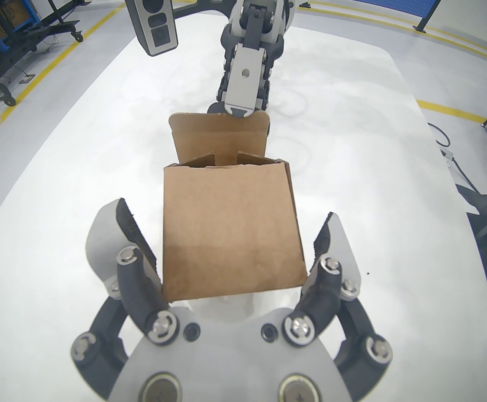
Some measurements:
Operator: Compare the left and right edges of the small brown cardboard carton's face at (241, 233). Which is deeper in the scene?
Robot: the right edge
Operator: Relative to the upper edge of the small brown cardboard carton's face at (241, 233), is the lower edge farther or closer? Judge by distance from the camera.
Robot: closer
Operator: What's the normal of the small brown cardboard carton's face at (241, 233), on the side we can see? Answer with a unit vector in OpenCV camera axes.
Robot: [0.19, -0.32, -0.93]
